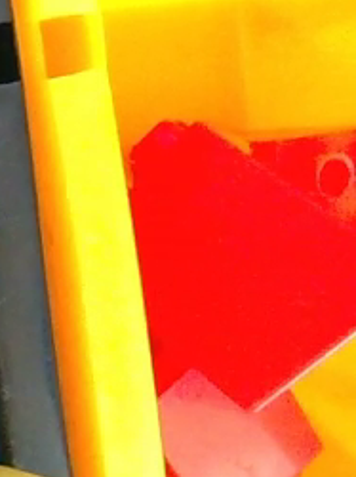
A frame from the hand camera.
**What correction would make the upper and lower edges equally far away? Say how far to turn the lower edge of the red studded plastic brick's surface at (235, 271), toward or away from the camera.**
turn it 3 degrees toward the camera

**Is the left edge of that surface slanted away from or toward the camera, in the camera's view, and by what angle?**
3 degrees away

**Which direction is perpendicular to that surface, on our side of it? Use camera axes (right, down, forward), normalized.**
(-0.11, 0.01, -0.99)

